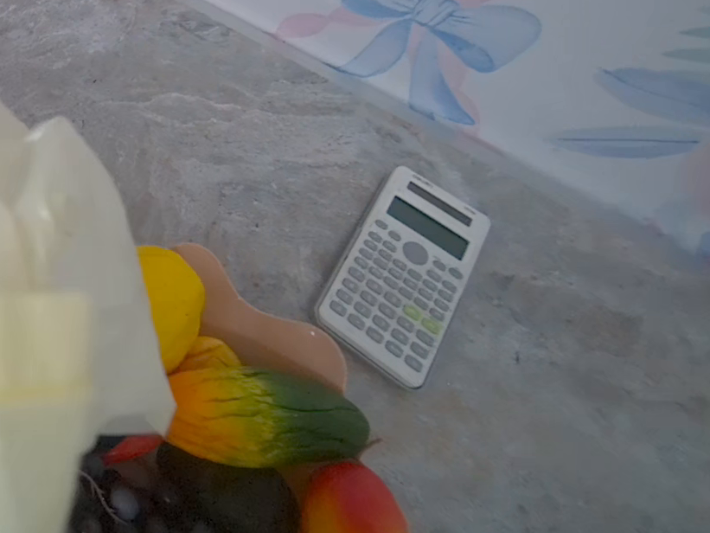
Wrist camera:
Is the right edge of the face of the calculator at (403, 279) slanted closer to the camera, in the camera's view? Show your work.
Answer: Normal (right, down, forward): [0.50, -0.40, -0.77]
Result: No.
